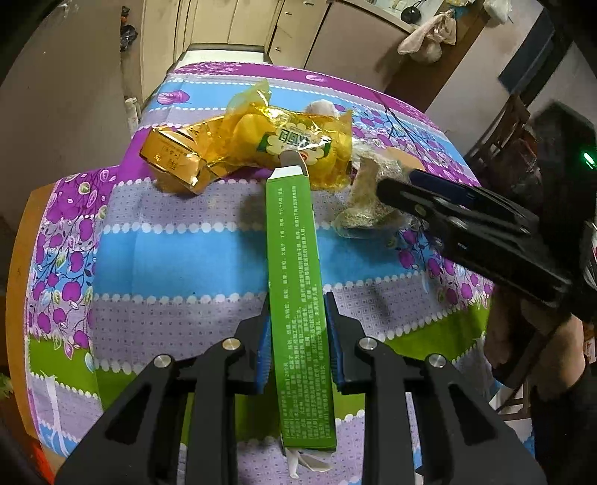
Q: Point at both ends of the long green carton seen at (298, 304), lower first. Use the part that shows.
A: (311, 453) and (286, 151)
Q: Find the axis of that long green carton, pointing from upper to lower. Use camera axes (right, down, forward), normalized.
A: (0.08, 0.92, -0.38)
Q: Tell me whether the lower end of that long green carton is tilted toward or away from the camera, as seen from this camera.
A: Toward
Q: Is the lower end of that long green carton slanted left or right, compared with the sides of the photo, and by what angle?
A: Right by 5°
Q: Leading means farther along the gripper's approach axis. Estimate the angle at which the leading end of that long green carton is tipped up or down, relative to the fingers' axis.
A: Up by 53°
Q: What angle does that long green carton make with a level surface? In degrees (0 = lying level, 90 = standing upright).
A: 5°
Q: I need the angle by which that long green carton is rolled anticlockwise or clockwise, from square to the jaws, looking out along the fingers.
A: Anticlockwise by 6°
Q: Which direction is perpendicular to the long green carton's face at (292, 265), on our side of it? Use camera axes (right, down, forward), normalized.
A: (-0.10, -0.39, -0.92)
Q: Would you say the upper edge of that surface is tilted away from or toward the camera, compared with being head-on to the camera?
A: Away
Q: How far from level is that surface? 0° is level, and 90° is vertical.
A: 23°
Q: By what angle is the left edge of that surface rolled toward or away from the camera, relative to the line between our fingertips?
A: Away by 6°
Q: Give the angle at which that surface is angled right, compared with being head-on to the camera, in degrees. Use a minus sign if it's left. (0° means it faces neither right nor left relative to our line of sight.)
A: -7
